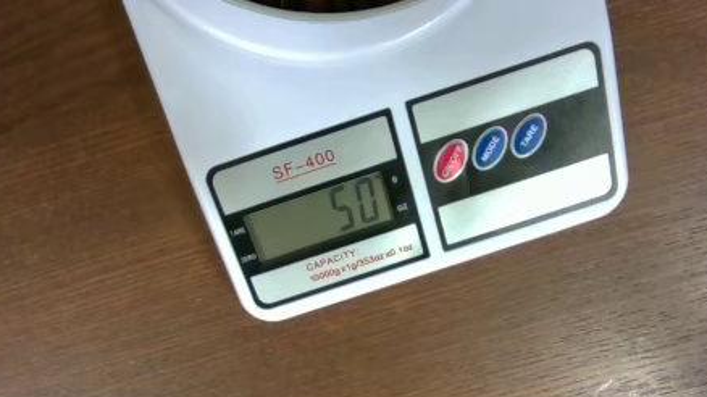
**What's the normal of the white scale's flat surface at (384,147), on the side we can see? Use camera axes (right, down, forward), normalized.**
[0.08, 0.15, -0.99]

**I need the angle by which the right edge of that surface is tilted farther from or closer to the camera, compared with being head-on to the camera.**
8 deg farther from the camera

